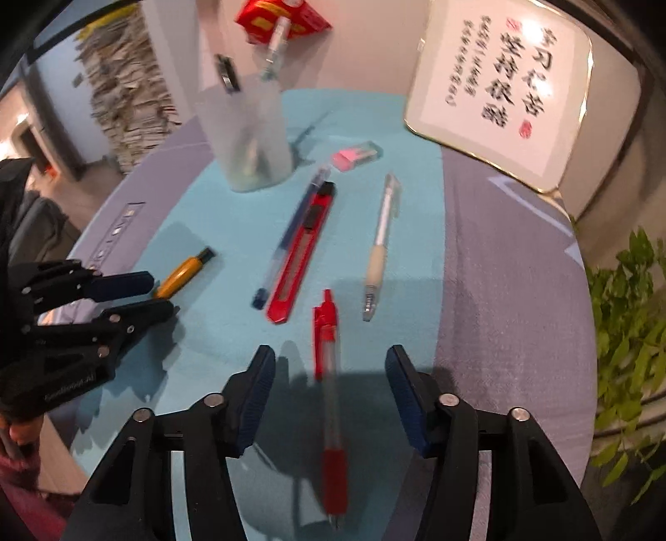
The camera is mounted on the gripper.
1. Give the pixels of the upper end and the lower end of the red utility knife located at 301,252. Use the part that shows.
330,181 and 274,323
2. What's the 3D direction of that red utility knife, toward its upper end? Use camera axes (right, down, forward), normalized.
[0.26, -0.84, 0.47]
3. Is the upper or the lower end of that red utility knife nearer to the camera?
lower
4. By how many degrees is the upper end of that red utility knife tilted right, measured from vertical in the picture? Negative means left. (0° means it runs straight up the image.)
21
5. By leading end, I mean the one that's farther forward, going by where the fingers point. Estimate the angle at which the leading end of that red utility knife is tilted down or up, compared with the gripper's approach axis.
49 degrees up
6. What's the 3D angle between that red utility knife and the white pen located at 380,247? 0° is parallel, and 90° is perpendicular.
1 degree
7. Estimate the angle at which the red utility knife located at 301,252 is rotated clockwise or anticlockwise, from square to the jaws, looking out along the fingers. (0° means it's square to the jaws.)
20 degrees clockwise
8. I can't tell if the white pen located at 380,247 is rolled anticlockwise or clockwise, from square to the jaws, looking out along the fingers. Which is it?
clockwise
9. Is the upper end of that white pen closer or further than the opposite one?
further
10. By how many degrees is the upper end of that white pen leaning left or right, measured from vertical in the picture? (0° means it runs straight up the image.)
12 degrees right
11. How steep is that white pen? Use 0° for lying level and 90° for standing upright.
0 degrees
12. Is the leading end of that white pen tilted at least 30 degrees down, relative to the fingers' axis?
no
